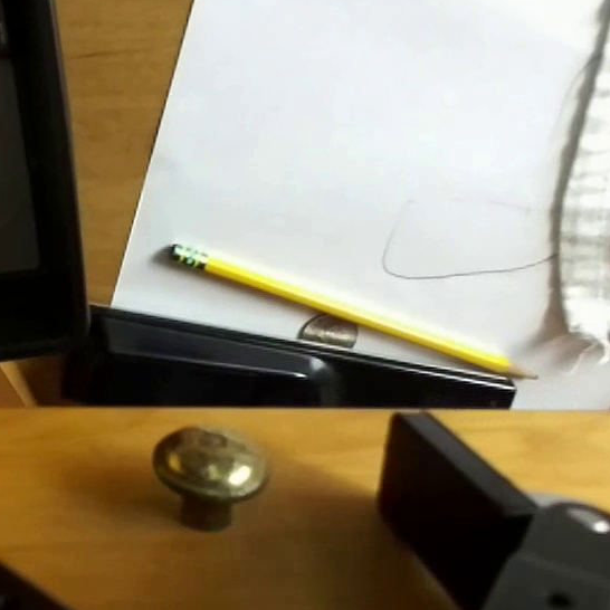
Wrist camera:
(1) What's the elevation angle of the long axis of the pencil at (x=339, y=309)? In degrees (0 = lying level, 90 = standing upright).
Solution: 1°
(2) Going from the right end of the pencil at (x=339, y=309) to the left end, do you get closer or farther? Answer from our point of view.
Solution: closer
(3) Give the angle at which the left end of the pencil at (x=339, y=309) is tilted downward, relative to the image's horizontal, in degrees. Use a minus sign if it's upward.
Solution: -19
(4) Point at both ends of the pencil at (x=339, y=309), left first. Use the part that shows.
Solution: (x=169, y=250) and (x=535, y=376)
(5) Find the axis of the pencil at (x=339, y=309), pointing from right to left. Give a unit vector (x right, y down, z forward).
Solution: [-0.86, -0.32, -0.41]
